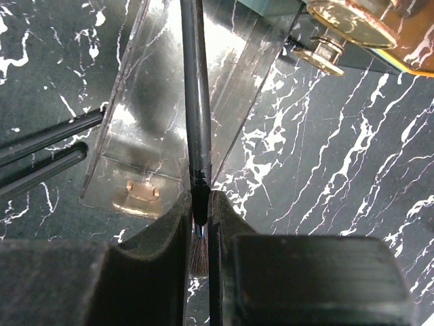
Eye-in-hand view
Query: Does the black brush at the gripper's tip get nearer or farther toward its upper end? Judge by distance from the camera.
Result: nearer
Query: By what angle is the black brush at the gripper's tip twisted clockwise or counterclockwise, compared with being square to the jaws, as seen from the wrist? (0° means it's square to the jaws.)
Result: CCW by 1 deg
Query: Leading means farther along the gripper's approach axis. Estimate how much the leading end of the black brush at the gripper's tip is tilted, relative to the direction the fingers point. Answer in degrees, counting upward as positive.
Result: 57
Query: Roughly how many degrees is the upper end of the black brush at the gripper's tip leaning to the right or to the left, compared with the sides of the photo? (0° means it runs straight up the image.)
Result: left by 1 deg
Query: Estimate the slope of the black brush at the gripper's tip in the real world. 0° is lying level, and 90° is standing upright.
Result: 8 deg
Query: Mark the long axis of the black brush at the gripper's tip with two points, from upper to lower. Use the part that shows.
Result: x=195, y=0 and x=201, y=275
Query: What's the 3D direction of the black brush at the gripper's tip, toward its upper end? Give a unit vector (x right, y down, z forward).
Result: (0.00, -0.96, -0.30)
